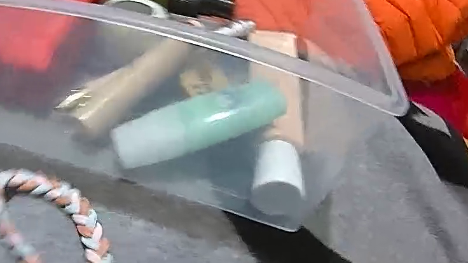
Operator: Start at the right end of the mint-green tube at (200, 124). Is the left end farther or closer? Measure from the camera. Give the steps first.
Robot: Ends: left (115, 151); right (285, 97)
Axis, right to left (right, down, forward): (-0.87, 0.25, 0.41)
Result: farther
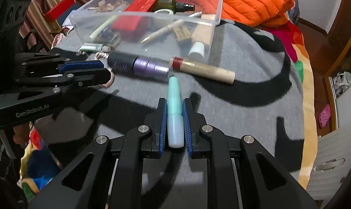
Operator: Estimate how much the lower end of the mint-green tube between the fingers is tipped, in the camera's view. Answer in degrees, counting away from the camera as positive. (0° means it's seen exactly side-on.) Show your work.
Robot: Ends: lower (176, 148); upper (173, 76)
Axis, upper to lower (right, down, forward): (0.04, 0.78, -0.62)
Result: -38
